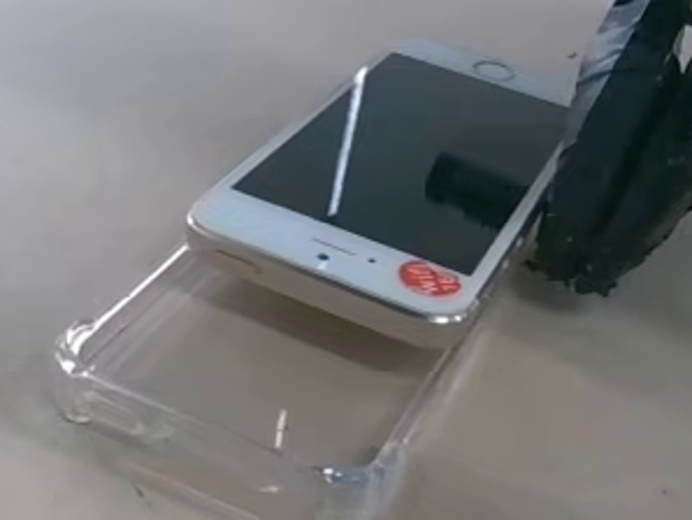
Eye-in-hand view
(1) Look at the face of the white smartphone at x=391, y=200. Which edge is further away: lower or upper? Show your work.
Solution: Normal (right, down, forward): x=0.16, y=-0.83, z=-0.53
Result: the upper edge
